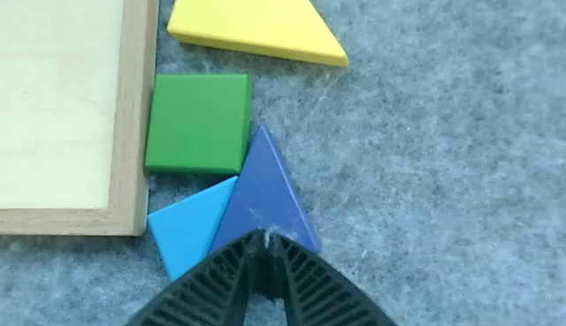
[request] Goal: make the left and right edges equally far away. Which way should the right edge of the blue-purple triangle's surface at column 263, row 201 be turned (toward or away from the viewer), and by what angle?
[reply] Turn it away from the viewer by 12°
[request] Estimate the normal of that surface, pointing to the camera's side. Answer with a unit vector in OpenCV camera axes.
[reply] x=-0.17, y=-0.15, z=-0.97
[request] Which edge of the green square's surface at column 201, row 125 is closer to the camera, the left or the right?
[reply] The right edge
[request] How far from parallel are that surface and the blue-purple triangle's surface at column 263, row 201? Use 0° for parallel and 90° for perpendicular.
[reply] 2°
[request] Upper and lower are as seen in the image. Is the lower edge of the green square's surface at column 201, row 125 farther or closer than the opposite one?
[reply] Closer
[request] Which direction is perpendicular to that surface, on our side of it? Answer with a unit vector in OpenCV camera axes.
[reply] x=-0.19, y=-0.16, z=-0.97
